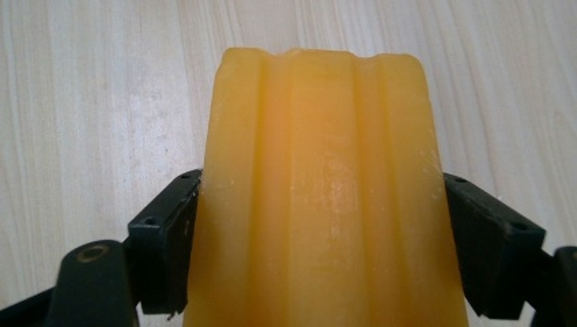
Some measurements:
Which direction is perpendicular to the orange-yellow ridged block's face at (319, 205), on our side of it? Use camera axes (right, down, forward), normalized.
(0.01, -0.28, -0.96)
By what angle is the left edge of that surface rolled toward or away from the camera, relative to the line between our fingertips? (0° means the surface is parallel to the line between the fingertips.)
0°.
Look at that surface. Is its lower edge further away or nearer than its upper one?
Nearer.
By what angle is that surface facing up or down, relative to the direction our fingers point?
34° up.
